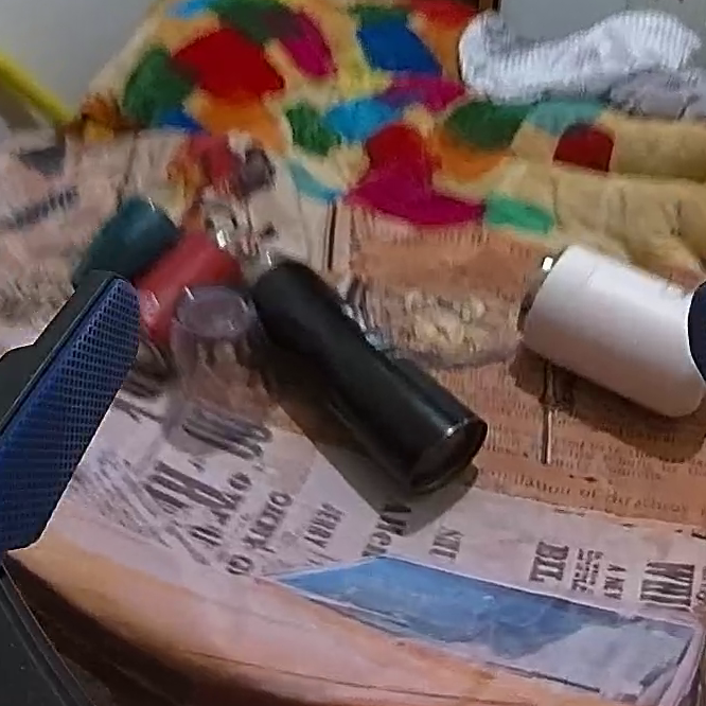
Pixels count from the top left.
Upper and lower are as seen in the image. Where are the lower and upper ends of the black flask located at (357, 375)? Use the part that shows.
(460, 475) and (260, 269)
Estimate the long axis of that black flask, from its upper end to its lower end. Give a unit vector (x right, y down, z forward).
(0.60, 0.63, -0.50)
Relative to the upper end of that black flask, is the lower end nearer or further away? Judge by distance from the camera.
nearer
